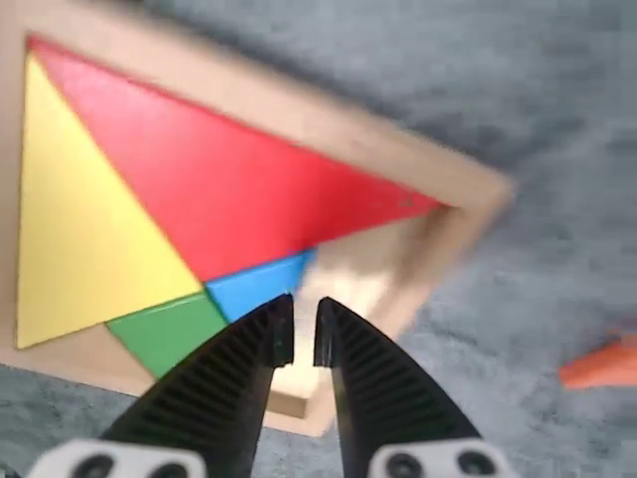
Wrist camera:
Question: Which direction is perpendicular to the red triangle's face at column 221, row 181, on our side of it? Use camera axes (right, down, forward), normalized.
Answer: x=-0.02, y=0.57, z=-0.82

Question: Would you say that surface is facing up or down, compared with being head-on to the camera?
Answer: down

